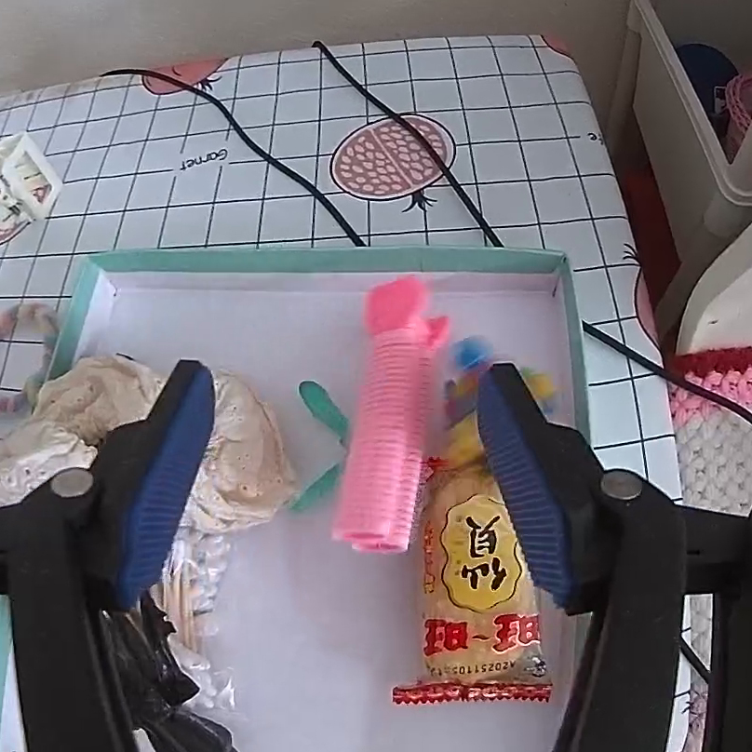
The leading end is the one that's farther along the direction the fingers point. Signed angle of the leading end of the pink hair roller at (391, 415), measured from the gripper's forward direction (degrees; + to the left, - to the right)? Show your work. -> Ends: upper (409, 276); lower (370, 552)
Axis, lower to upper (right, down, forward): [0.13, -0.87, 0.48]
Fingers: [-0.06, -0.50, 0.86]
Result: -11
